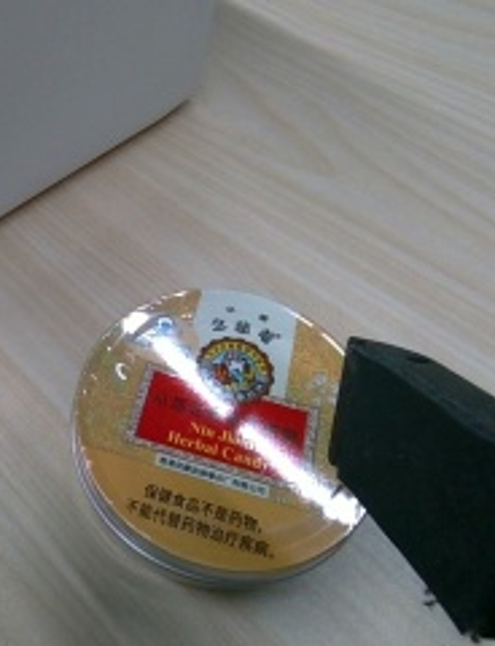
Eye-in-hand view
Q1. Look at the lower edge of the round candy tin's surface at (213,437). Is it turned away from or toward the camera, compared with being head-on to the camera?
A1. toward the camera

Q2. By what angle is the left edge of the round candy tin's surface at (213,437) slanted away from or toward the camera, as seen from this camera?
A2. toward the camera by 11°

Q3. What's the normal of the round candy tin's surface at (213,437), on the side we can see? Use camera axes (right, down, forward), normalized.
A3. [0.21, -0.54, -0.81]

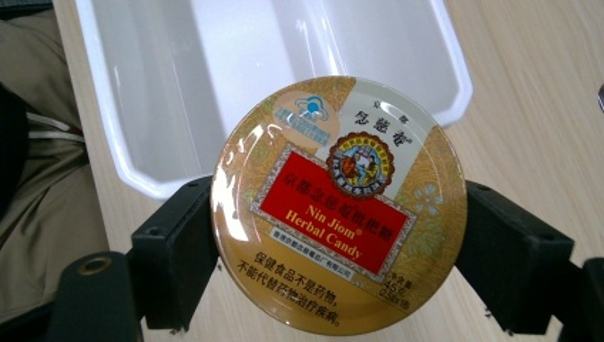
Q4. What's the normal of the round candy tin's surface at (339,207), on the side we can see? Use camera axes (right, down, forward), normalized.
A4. [0.04, -0.04, -1.00]

